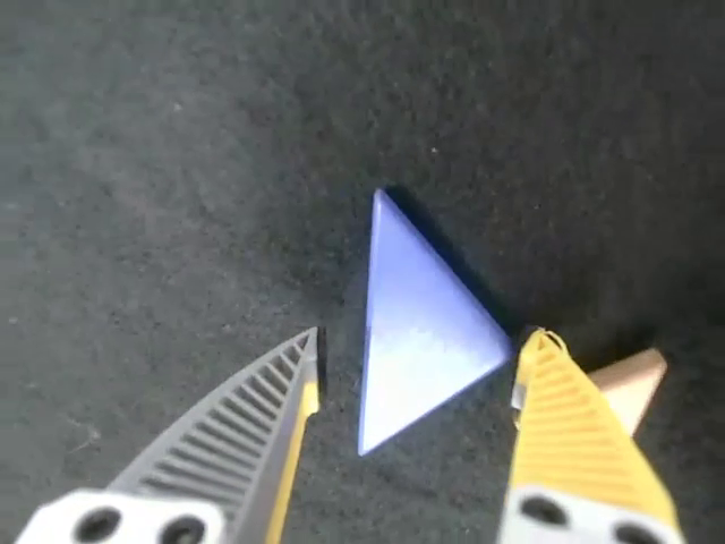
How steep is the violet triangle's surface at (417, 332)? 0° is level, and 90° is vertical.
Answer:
4 deg
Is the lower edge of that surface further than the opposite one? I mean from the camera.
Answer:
yes
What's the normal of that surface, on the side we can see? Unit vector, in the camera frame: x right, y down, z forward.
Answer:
x=-0.10, y=0.30, z=-0.95
